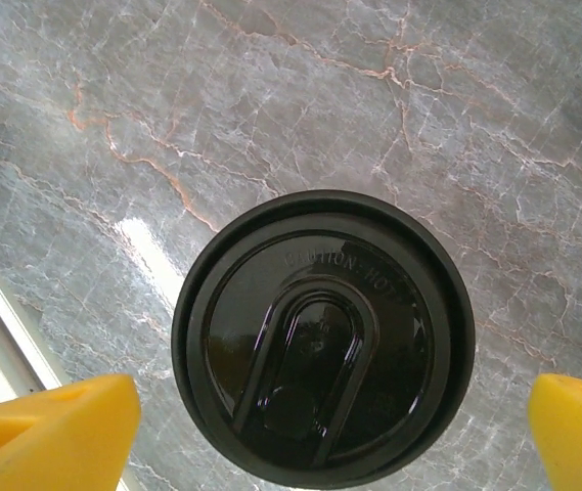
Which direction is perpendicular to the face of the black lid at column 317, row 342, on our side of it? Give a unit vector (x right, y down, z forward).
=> x=-0.16, y=-0.07, z=-0.99
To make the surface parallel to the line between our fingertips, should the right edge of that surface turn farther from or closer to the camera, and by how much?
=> Turn it 3 degrees farther from the camera
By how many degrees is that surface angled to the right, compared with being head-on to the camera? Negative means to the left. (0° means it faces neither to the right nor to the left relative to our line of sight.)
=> -5
